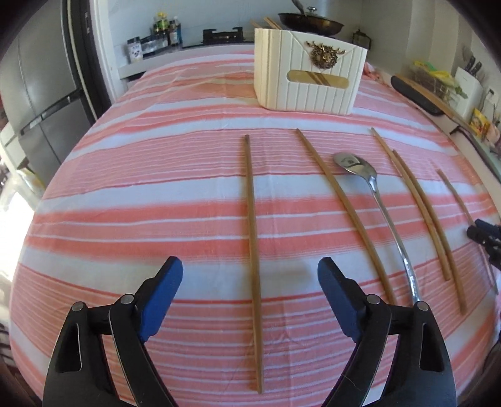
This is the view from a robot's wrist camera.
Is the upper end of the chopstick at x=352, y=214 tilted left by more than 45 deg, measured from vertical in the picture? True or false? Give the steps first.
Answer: Ends: upper x=296, y=129; lower x=394, y=305
Result: false
